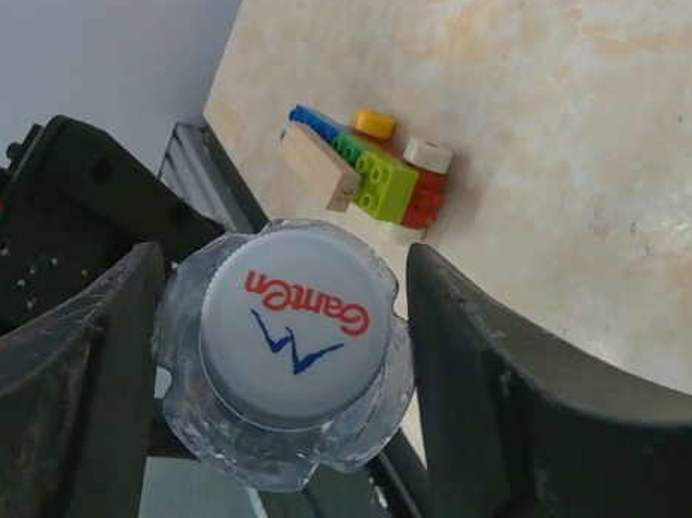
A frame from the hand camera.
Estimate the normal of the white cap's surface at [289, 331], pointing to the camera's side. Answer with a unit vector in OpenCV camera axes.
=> x=0.08, y=-0.04, z=-1.00
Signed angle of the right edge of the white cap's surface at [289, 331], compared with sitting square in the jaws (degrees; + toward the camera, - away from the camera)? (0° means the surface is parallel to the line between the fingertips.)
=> -1
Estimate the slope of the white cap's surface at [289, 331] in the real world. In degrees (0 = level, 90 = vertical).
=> 60°
